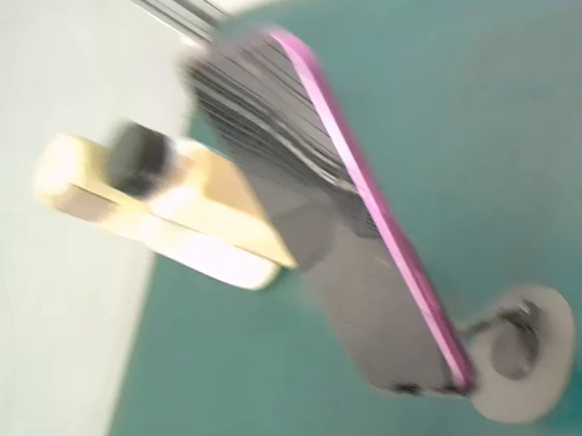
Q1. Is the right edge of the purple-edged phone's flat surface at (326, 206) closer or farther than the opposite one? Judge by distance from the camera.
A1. Closer.

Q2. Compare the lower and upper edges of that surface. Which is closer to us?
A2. The upper edge.

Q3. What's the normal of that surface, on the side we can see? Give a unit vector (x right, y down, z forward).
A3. [-0.76, 0.37, -0.54]

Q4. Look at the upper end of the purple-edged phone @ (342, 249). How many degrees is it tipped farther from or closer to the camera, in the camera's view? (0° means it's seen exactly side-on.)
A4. Closer to the camera by 7°.

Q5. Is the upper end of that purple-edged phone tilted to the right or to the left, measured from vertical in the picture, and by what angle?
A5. To the left by 30°.

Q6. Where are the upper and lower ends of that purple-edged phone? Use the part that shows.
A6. (220, 36) and (434, 408)

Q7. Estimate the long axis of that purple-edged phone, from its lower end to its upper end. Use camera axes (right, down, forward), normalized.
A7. [-0.41, -0.91, -0.06]

